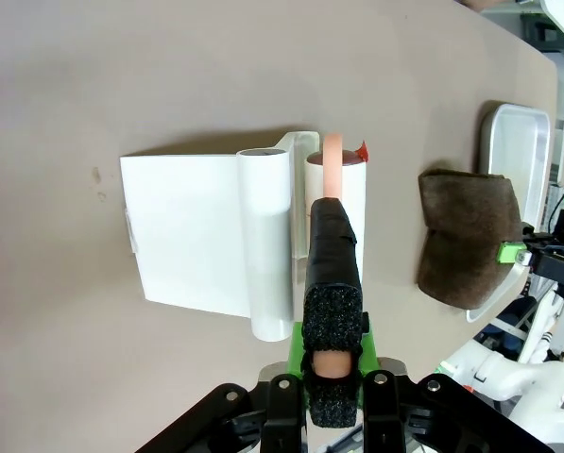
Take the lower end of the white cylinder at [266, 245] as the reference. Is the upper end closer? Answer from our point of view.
yep
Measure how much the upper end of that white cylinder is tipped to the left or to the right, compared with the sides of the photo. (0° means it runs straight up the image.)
left by 3 degrees
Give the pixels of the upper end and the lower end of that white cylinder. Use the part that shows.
[262, 149] and [272, 341]
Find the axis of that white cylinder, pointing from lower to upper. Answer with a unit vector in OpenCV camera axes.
[-0.03, -0.94, -0.35]
